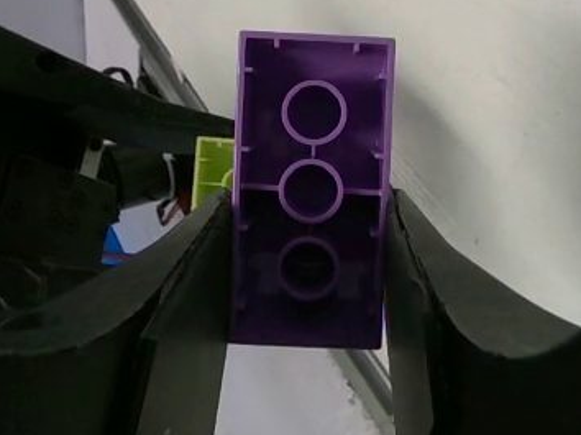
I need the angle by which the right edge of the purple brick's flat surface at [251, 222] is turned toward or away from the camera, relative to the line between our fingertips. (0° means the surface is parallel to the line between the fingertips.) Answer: Away by 2°.
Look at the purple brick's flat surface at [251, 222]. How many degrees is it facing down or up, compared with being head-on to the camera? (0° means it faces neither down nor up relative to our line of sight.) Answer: Down by 5°.
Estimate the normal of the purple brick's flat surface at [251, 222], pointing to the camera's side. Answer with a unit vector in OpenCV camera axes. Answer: [-0.05, 0.08, -1.00]
